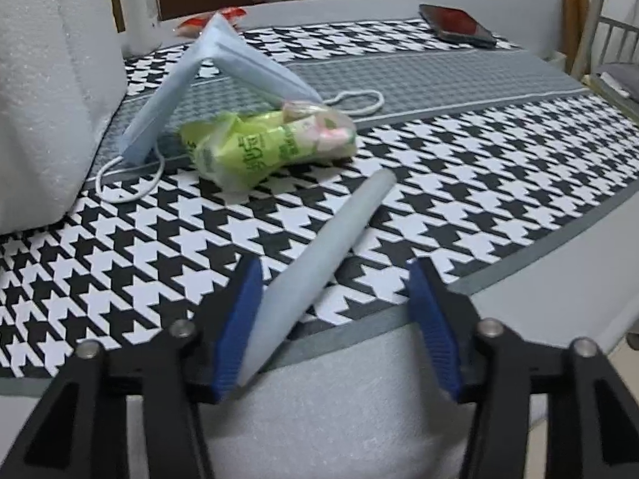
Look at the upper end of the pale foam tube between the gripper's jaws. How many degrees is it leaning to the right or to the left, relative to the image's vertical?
To the right by 37°
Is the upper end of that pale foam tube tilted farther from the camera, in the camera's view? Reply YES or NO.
YES
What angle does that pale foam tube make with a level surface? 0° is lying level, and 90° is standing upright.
0°
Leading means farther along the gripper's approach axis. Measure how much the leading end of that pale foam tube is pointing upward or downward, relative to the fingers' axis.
Upward by 25°
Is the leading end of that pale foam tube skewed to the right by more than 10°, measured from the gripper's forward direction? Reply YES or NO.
YES
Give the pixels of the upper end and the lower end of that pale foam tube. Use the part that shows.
(387,168) and (230,378)
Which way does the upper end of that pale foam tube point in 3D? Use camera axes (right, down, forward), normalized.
x=0.52, y=-0.67, z=0.53
